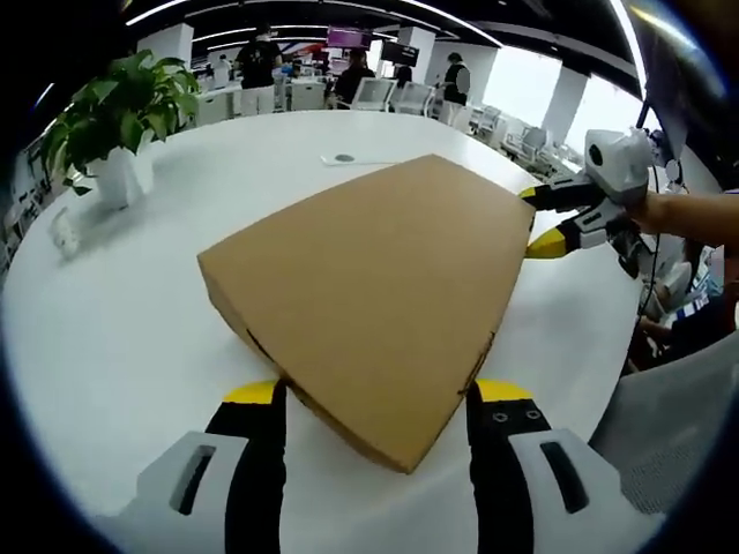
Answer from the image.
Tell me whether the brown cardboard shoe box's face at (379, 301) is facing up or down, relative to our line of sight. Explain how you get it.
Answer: Normal (right, down, forward): [0.13, -0.64, -0.76]
Result: up
